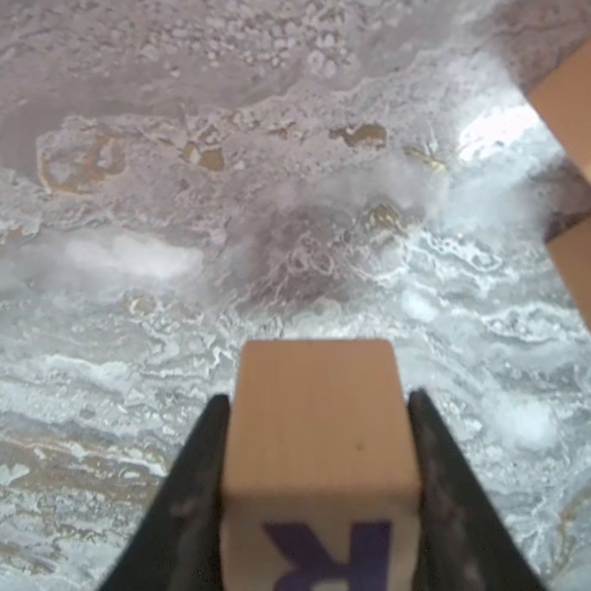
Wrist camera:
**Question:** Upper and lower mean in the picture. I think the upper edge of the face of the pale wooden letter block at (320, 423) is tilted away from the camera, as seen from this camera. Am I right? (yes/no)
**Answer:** yes

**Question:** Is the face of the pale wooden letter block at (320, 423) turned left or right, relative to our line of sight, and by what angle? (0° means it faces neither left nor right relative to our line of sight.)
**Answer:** 1° right

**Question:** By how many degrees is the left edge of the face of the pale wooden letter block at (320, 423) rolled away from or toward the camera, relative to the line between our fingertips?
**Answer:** 1° toward the camera

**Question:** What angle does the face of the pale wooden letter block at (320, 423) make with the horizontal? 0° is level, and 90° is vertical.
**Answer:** 82°

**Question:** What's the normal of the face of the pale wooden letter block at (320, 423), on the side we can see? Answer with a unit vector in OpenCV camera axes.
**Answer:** (-0.01, -0.84, -0.54)

